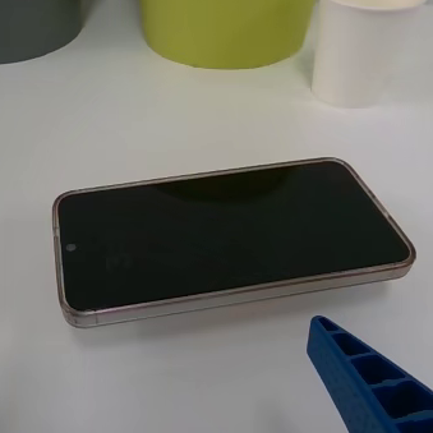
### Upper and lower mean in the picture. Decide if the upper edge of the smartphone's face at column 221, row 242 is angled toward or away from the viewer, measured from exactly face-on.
Away.

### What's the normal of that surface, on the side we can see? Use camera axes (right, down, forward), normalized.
[0.09, -0.71, -0.70]

